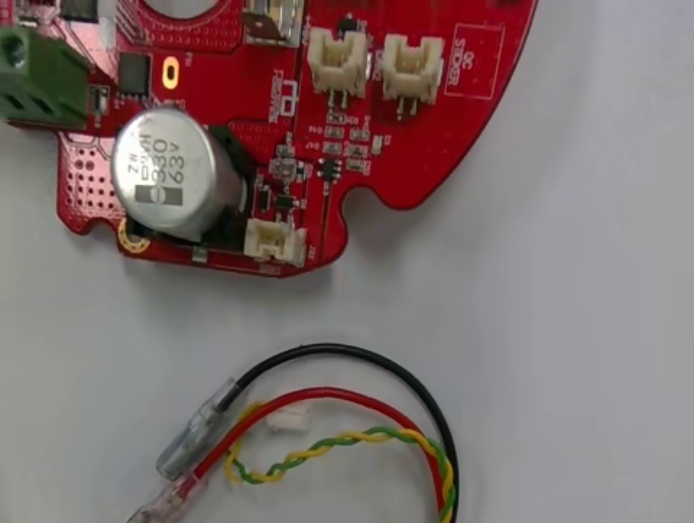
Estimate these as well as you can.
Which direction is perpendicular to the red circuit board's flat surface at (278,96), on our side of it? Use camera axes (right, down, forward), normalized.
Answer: (-0.13, -0.09, -0.99)
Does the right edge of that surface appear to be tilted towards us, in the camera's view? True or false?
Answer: True.
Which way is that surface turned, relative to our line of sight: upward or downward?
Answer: Upward.
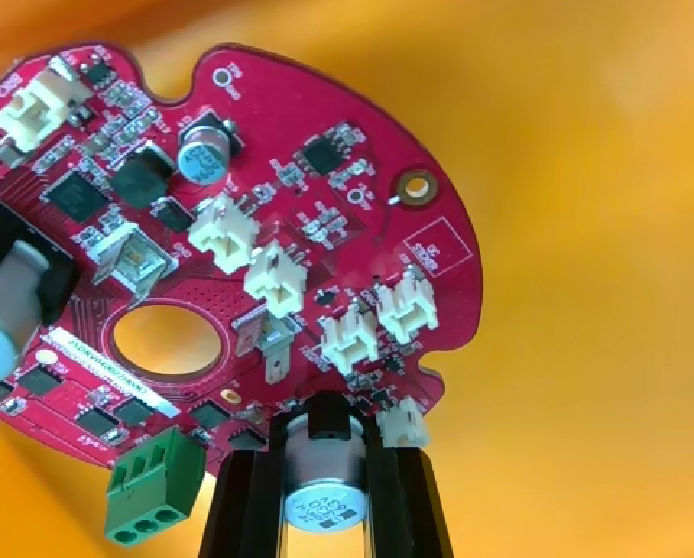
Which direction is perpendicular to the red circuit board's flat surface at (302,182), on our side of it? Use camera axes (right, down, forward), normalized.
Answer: (0.05, 0.56, -0.82)
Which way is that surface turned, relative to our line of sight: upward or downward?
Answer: Downward.
